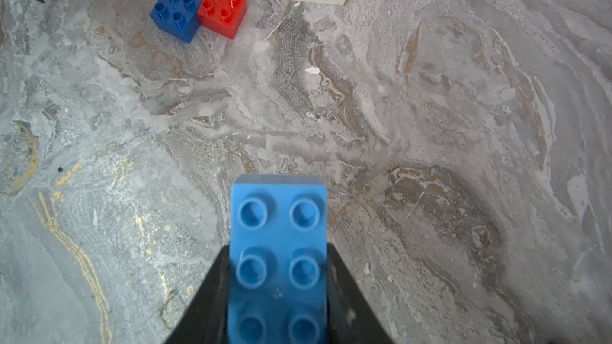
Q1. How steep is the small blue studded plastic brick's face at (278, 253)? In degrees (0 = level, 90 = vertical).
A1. 2 degrees.

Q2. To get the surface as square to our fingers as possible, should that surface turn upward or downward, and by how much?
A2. Turn it downward by 35 degrees.

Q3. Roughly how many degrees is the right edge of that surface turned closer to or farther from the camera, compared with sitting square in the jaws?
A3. Farther from the camera by 3 degrees.

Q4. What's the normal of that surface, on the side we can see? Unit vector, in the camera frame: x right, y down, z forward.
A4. (0.16, 0.05, -0.99)

